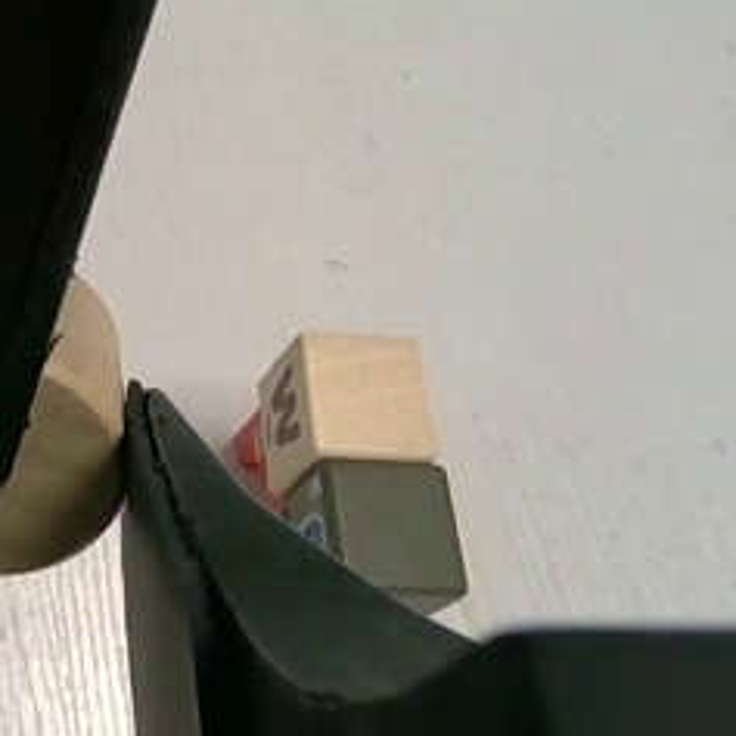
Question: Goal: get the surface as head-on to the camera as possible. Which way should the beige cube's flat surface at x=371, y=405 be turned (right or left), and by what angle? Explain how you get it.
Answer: Normal (right, down, forward): x=0.40, y=-0.41, z=-0.82
Result: turn it left by 26 degrees

